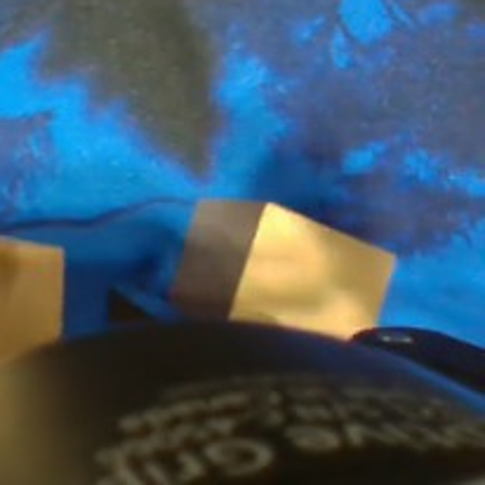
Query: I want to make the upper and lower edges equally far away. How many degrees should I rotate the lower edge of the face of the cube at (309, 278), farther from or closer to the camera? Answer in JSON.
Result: {"turn": "closer", "degrees": 7}
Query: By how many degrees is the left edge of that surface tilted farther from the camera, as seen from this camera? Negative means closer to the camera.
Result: -29
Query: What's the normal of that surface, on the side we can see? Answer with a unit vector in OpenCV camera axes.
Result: x=0.44, y=0.09, z=-0.90
